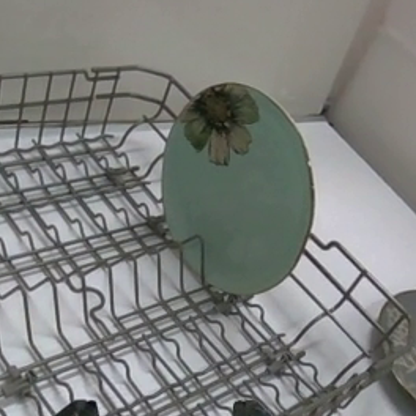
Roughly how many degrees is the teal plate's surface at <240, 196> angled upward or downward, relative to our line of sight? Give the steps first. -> Normal (right, down, forward): (-0.73, 0.09, -0.68)
Result: 6 degrees downward
